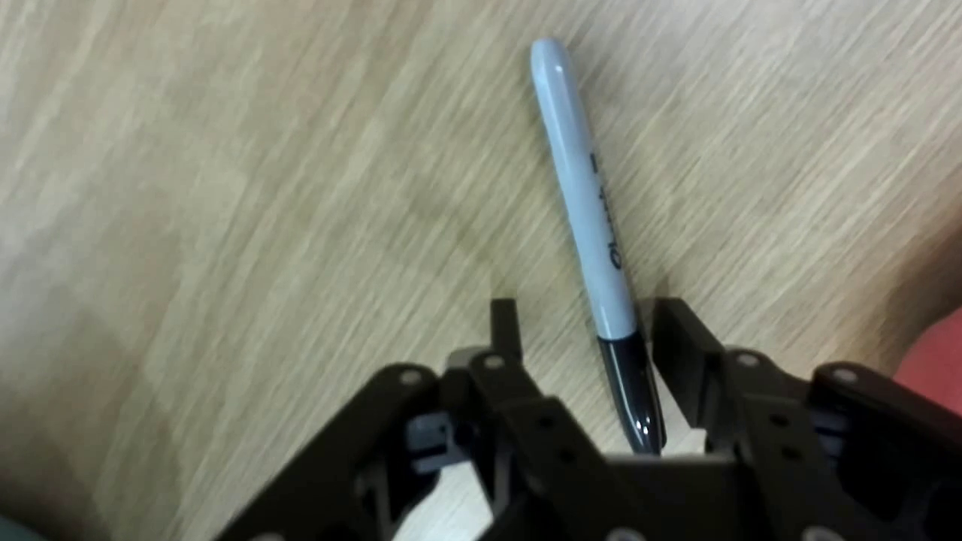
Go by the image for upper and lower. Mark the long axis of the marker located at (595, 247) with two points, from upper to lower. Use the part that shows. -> (545, 38) and (645, 455)
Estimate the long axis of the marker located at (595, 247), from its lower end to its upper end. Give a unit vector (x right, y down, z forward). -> [-0.28, -0.92, -0.28]
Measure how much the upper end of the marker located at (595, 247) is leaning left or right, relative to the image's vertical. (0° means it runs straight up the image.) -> 14 degrees left.
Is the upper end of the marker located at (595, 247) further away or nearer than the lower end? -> Nearer.
